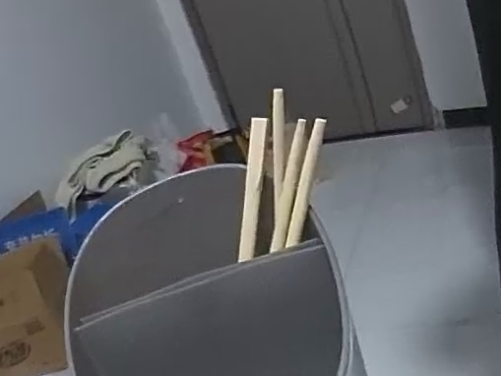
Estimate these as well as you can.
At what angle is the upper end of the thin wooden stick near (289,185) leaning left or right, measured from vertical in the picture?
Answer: right by 13°
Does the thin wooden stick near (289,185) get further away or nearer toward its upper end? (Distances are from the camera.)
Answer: nearer
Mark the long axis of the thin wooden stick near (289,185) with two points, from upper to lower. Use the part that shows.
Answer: (304,120) and (274,251)
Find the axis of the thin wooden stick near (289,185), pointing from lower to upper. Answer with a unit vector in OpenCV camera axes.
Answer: x=0.19, y=-0.95, z=-0.25
